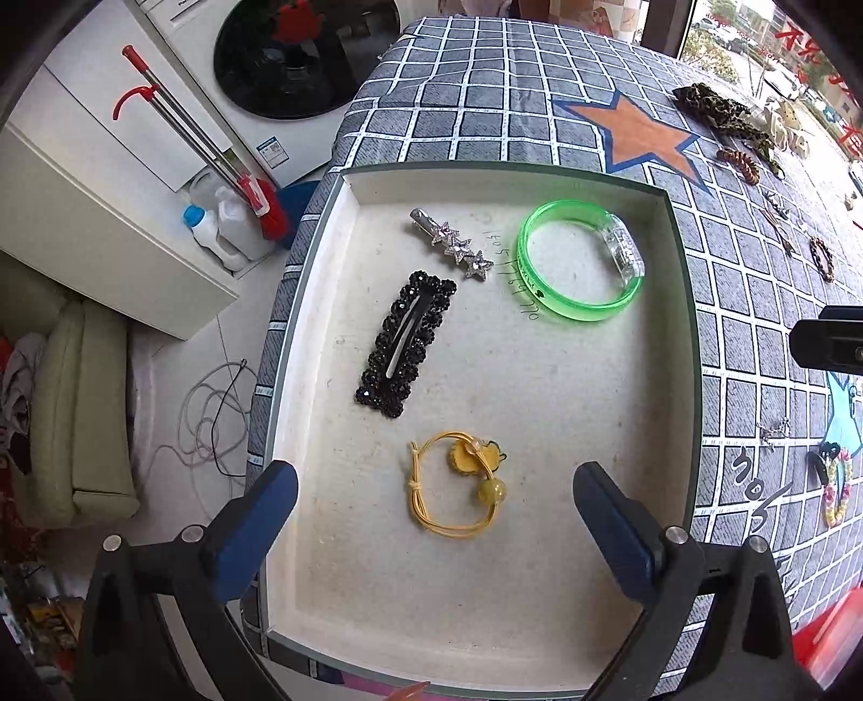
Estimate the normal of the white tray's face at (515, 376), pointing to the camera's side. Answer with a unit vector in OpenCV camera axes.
[-0.16, -0.26, -0.95]
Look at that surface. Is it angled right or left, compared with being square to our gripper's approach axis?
left
